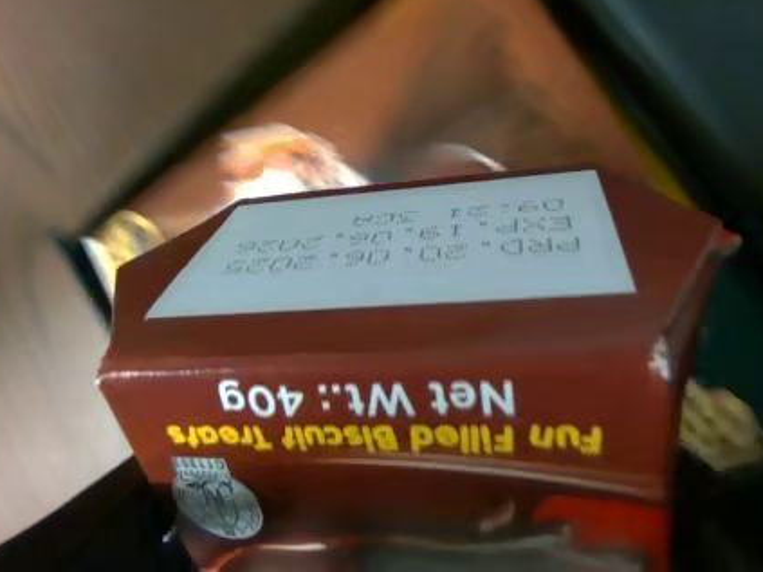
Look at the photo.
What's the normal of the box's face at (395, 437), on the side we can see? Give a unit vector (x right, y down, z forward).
(-0.17, 0.48, -0.86)
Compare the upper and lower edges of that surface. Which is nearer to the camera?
the upper edge
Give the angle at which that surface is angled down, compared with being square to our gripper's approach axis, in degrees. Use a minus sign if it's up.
0
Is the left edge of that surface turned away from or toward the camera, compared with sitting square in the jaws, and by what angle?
7 degrees away from the camera
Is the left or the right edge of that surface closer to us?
the right edge
